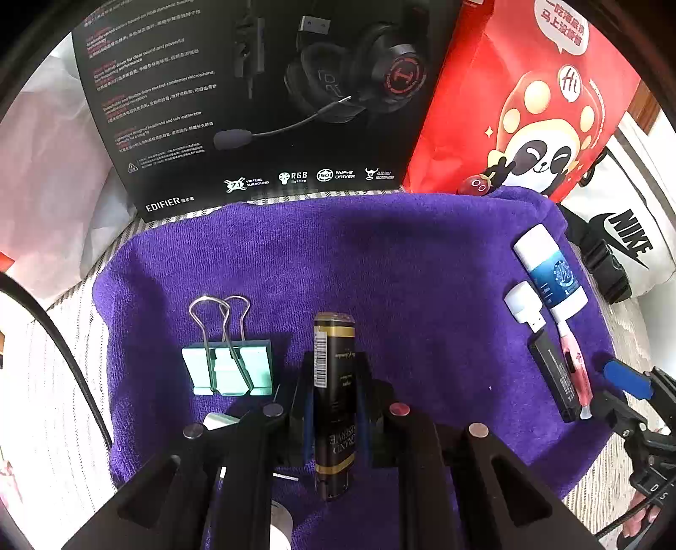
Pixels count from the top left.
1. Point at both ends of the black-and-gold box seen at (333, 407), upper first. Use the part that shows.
(333, 312) and (333, 500)
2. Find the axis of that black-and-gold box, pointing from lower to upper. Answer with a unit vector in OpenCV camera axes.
(0.00, -0.98, 0.18)
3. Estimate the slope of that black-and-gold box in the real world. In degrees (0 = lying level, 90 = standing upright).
18°
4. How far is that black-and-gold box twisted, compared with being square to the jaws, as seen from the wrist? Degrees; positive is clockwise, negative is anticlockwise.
0
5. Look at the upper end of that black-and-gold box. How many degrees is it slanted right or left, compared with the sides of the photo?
0°
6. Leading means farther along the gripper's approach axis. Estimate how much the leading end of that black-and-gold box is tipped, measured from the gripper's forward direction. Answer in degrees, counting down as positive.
-68
